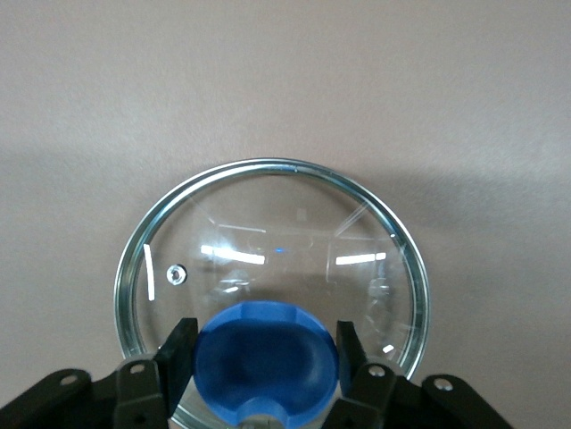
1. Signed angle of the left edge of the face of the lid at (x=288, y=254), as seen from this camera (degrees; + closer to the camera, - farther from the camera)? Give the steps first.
Normal (right, down, forward): (-0.02, 0.04, -1.00)
Result: -1
